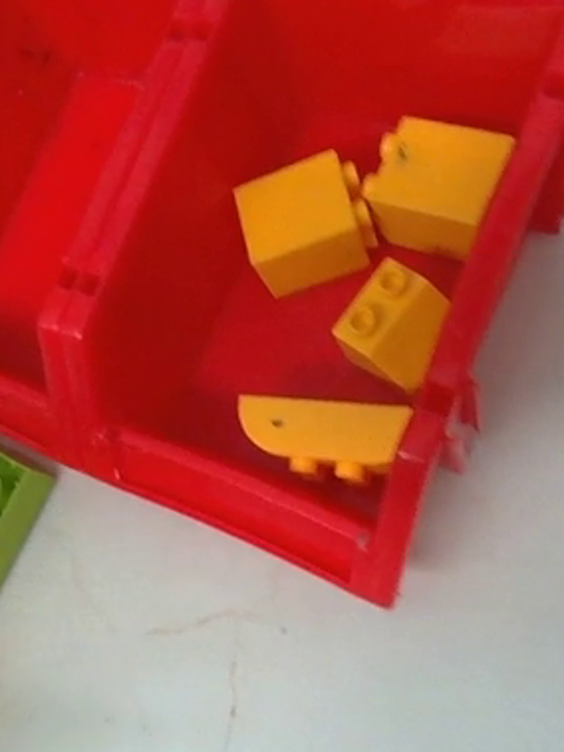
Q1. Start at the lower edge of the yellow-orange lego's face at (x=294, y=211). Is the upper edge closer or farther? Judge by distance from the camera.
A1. farther

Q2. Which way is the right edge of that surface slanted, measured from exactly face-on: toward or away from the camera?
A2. toward the camera

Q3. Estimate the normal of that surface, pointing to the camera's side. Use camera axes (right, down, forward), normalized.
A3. x=-0.26, y=-0.30, z=-0.92

